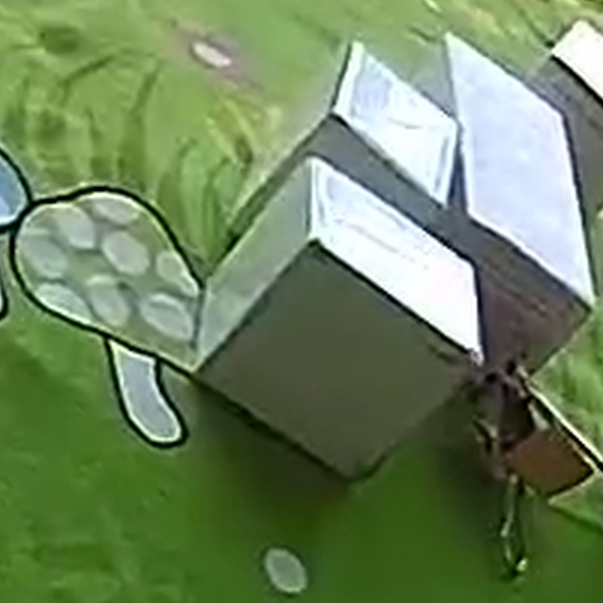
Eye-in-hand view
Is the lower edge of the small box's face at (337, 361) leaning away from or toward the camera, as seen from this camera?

Away

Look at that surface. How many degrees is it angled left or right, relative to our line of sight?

1° left

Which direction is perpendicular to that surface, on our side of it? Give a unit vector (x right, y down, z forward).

(-0.02, 0.53, -0.85)

